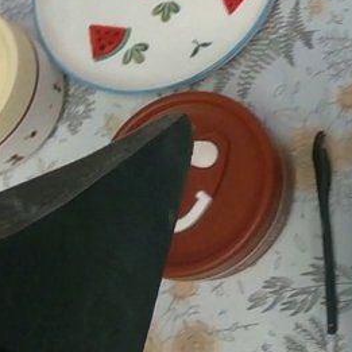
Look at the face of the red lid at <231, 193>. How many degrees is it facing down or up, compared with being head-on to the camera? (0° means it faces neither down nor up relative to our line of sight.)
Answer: Up by 11°.
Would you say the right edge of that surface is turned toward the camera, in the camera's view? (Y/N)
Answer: Y
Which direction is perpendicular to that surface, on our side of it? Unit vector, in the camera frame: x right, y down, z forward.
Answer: [-0.37, -0.21, -0.91]
